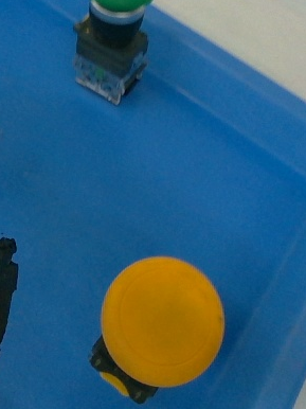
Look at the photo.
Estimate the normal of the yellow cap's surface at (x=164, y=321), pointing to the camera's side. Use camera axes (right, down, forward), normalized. (0.16, -0.41, -0.90)
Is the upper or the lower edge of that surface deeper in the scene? The upper edge.
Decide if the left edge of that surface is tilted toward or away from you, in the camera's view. Toward me.
